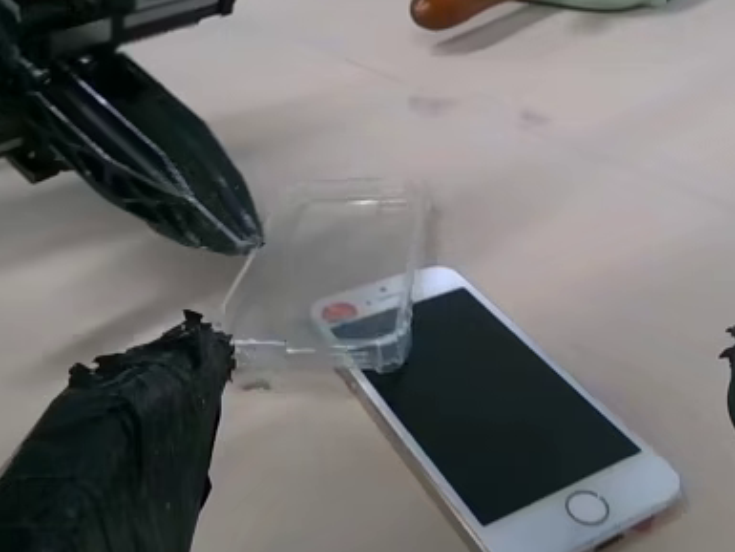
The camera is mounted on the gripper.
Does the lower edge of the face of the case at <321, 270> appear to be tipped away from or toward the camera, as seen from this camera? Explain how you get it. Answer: Normal (right, down, forward): (-0.03, -0.82, -0.57)
Result: Toward the camera
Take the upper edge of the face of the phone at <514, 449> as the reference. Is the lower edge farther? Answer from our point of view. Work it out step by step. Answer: Normal (right, down, forward): (-0.06, -0.81, -0.58)
Result: No
